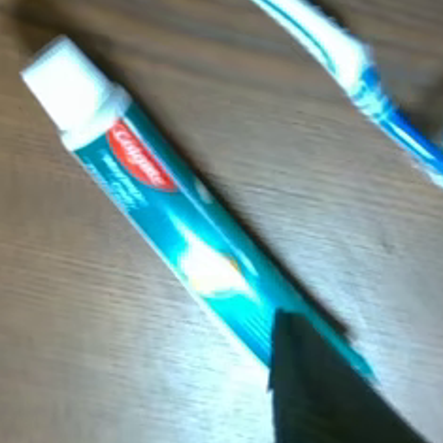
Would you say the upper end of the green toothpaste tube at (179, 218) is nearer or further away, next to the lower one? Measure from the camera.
Nearer
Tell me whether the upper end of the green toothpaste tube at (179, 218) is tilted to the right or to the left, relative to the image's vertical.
To the left
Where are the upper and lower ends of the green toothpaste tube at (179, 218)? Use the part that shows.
(41, 52) and (336, 406)
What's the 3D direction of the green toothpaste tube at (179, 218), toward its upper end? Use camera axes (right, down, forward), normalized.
x=-0.54, y=-0.68, z=-0.50
